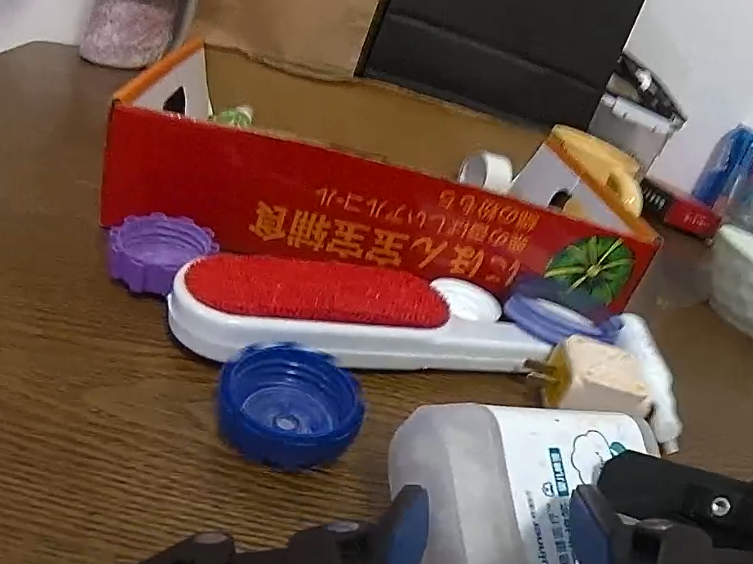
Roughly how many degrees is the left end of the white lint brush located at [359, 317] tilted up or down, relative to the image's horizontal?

8 deg up

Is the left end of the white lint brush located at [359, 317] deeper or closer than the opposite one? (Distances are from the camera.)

closer

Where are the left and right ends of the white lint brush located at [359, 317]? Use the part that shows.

[168, 291] and [551, 343]

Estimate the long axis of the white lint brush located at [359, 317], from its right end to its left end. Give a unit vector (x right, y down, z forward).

[-0.89, -0.16, -0.43]

